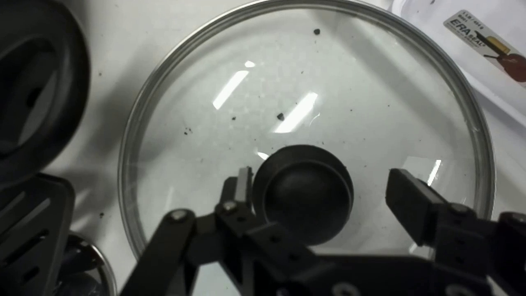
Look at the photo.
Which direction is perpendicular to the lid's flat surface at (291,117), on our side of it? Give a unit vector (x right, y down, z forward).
x=0.01, y=-0.02, z=-1.00
